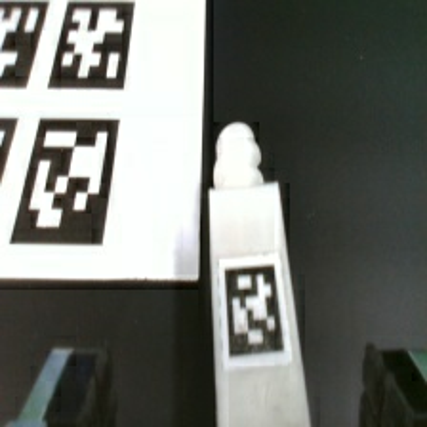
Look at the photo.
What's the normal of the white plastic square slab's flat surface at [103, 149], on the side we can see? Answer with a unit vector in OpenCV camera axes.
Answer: [0.00, -0.53, -0.85]
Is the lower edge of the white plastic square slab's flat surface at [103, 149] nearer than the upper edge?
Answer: yes
